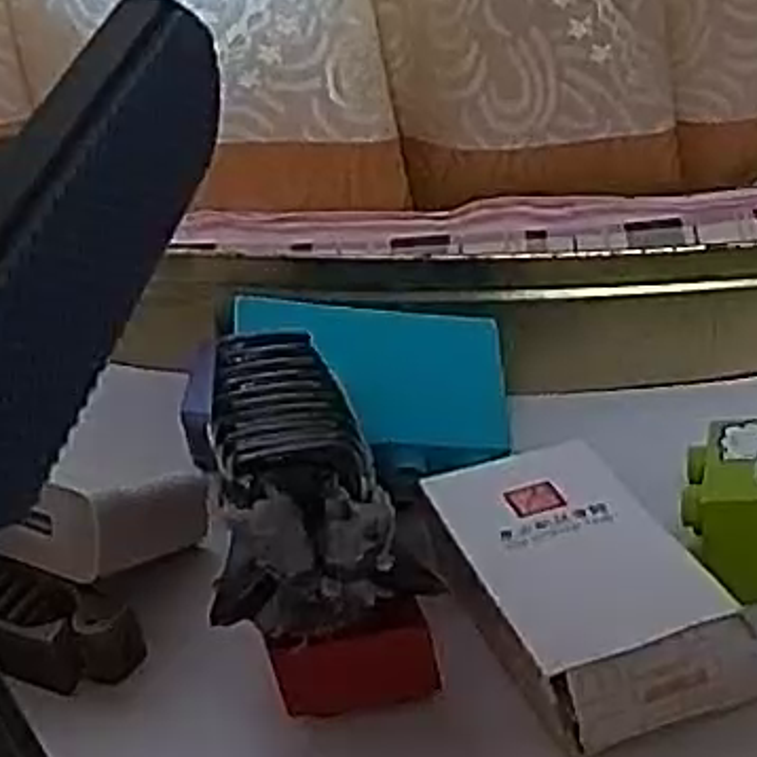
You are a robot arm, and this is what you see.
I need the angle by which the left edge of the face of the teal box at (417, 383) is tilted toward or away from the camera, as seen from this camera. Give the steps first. Normal (right, down, forward): x=0.07, y=-0.51, z=-0.85
Result: toward by 6 degrees
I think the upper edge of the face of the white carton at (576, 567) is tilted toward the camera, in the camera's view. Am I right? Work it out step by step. Normal (right, down, forward): x=-0.11, y=-0.86, z=-0.49
Result: no
